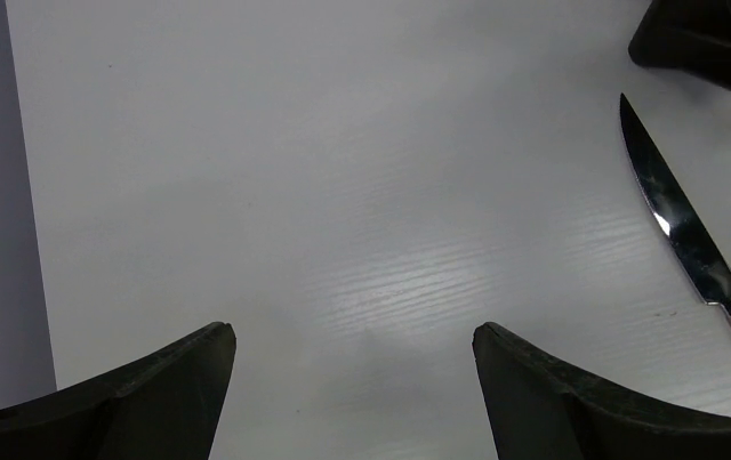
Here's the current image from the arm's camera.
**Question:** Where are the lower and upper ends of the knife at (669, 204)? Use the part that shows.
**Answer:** (726, 317) and (616, 97)

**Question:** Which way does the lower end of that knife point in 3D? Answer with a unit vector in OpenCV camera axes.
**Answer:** x=0.33, y=0.90, z=-0.27

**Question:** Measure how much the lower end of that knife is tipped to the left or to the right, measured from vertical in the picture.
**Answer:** 26° right

